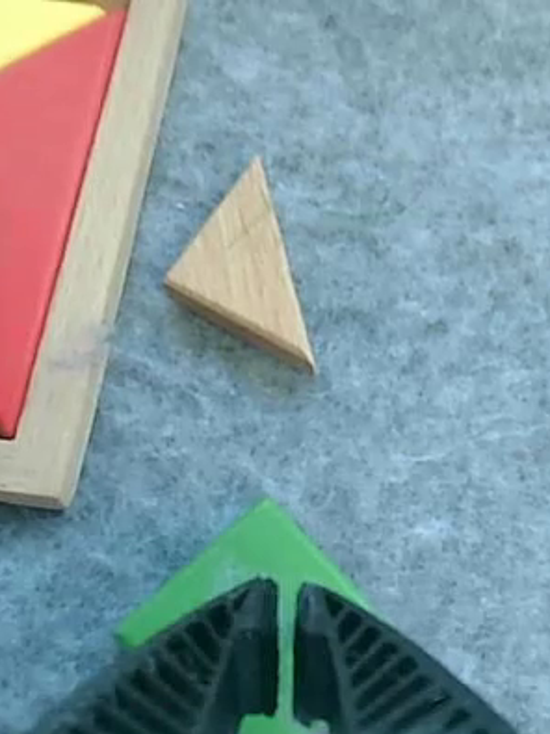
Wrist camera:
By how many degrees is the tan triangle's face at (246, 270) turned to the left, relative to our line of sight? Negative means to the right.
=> 4
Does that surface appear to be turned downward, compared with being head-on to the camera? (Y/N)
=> N
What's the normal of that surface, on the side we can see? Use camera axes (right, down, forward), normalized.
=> [-0.04, -0.38, -0.92]
